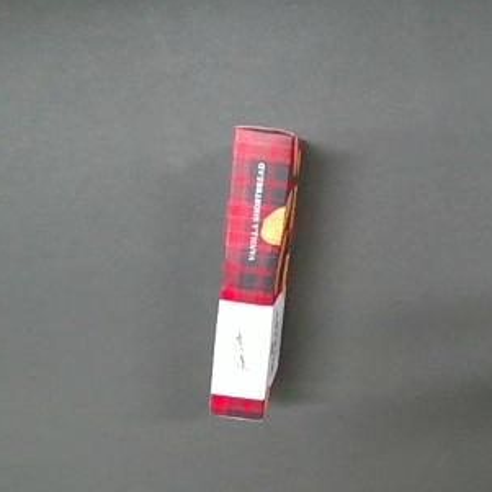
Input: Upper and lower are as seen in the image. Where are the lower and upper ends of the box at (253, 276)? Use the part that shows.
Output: (240, 418) and (266, 128)
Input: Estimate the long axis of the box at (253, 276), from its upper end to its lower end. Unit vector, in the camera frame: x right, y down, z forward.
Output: [-0.09, 0.99, 0.13]
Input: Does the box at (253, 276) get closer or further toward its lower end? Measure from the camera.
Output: Further
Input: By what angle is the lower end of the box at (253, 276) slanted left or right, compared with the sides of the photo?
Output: 5 degrees left
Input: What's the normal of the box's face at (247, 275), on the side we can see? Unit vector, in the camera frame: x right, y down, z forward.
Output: [-0.08, 0.12, -0.99]
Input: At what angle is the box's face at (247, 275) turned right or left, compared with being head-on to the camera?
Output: 4 degrees left
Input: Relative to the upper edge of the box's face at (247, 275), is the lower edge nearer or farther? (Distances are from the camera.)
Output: Farther
